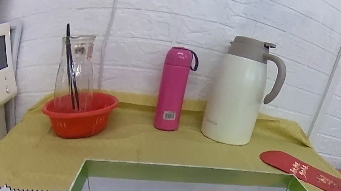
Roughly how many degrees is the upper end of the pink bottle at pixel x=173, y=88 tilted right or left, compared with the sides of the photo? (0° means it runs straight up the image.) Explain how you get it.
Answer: Ends: upper x=182, y=47; lower x=165, y=130
Result: right by 12 degrees
